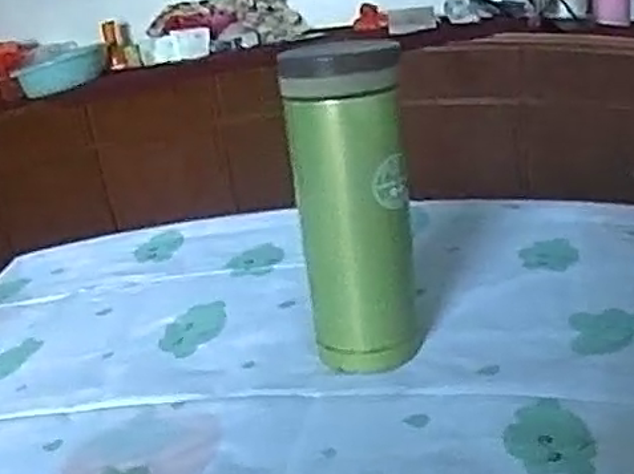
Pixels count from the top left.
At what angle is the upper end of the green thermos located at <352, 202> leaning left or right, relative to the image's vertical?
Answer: 5 degrees left
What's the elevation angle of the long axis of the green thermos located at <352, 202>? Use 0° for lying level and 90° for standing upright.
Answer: 88 degrees
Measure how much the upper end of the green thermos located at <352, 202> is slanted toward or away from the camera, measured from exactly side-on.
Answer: 19 degrees toward the camera
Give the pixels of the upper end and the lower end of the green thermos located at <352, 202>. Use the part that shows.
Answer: <337, 34> and <368, 374>
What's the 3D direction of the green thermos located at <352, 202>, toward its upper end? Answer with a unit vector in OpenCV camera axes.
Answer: [-0.12, -0.93, -0.35]
